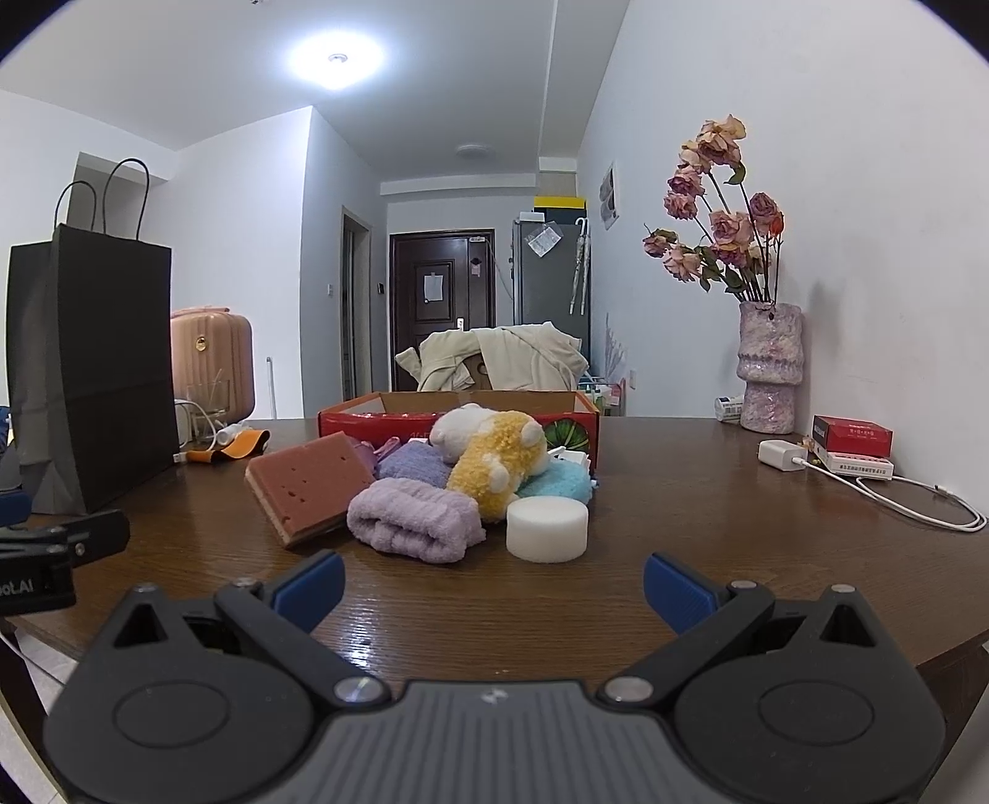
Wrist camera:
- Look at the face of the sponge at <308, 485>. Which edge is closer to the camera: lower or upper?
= The lower edge.
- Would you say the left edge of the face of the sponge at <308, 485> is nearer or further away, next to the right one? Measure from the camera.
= Nearer.
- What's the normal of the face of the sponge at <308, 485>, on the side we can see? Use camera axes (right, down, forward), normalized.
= x=0.58, y=-0.64, z=-0.50
